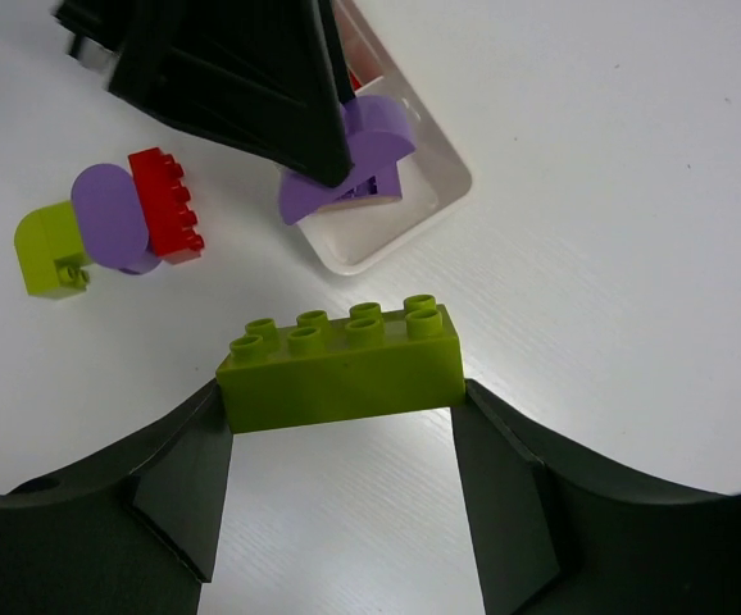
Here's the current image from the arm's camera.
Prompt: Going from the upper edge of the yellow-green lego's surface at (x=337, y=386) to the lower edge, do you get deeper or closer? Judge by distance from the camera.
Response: Deeper

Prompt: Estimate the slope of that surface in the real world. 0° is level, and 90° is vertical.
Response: 20 deg

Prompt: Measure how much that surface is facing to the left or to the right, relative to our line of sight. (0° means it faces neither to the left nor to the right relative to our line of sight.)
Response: Left by 3 deg

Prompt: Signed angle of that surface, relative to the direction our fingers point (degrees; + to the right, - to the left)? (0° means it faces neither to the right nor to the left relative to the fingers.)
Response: -2

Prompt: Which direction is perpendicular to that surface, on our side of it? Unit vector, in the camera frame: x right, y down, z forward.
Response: x=0.01, y=0.27, z=-0.96

